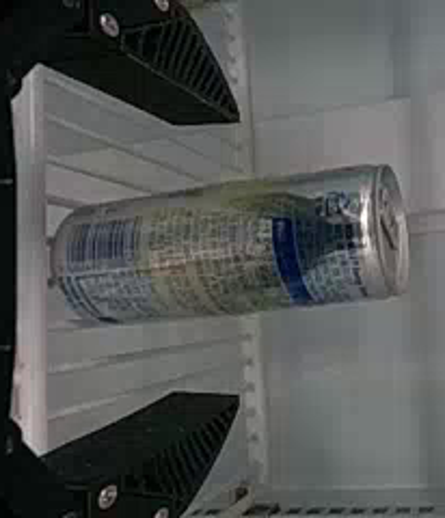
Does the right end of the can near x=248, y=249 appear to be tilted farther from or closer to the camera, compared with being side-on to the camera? Closer.
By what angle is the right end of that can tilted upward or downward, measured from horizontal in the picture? 8 degrees up.
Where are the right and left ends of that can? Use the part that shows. x=406, y=227 and x=52, y=277
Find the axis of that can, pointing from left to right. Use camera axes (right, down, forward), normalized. x=0.86, y=-0.13, z=-0.50
